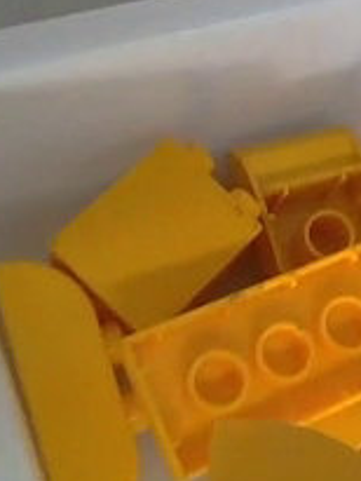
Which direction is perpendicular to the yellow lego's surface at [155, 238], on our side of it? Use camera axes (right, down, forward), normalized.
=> x=0.12, y=-0.26, z=-0.96
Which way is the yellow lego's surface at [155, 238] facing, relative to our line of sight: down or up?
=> Up.
